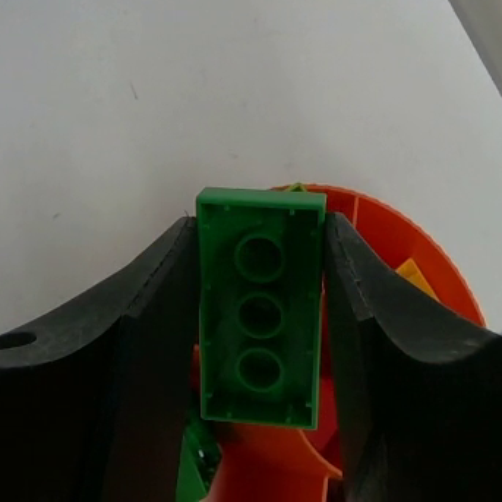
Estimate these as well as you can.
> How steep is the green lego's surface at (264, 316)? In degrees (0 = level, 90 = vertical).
43 degrees
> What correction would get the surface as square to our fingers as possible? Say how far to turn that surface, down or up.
turn it down by 39 degrees
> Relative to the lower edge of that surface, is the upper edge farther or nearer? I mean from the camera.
nearer
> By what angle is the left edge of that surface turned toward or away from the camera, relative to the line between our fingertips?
away from the camera by 2 degrees
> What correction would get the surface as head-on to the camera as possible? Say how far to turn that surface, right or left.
turn it right by 5 degrees
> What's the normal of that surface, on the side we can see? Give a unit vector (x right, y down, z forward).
[-0.09, 0.35, -0.93]
